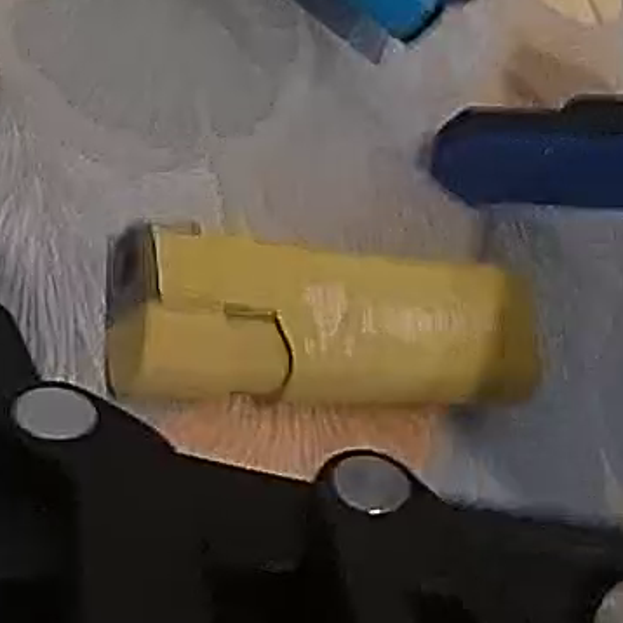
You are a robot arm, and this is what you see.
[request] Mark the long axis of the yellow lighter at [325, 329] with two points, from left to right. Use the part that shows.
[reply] [103, 307] and [544, 340]
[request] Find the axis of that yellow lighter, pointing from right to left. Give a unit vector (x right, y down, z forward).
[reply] [-0.81, -0.10, -0.58]
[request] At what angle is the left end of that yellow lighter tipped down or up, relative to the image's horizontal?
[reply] up by 4 degrees
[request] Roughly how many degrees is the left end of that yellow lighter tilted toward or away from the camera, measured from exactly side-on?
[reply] toward the camera by 39 degrees
